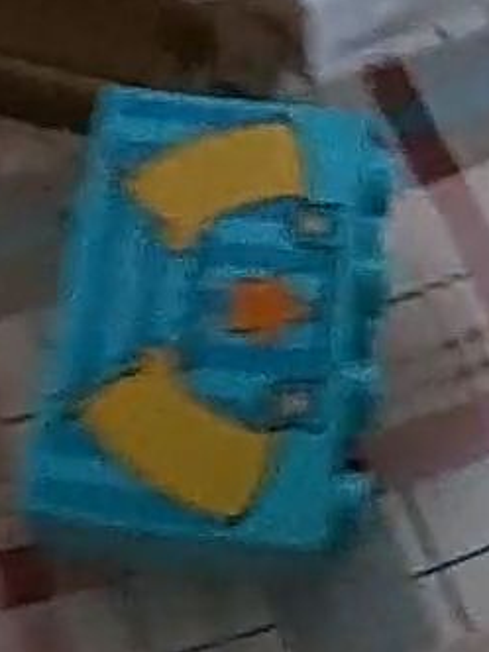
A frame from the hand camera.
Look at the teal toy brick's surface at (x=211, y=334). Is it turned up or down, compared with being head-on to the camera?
up

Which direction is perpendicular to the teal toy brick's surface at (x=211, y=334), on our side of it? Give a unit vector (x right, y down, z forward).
(0.04, -0.35, -0.94)

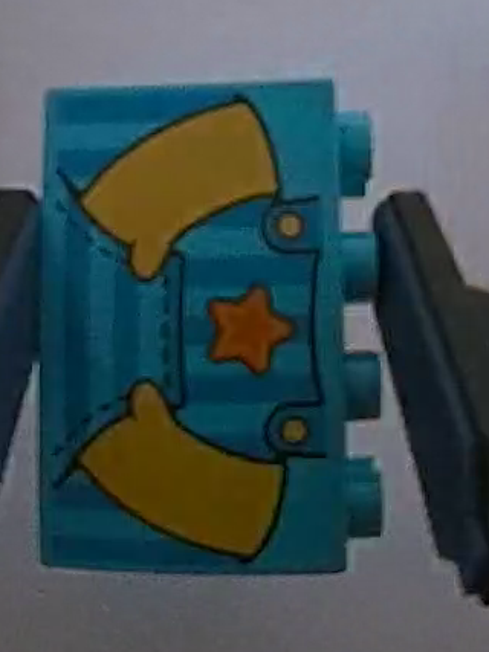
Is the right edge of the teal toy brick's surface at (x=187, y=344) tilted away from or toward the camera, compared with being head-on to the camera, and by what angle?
8° toward

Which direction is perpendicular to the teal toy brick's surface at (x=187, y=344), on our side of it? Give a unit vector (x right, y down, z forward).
(-0.08, -0.10, -0.99)

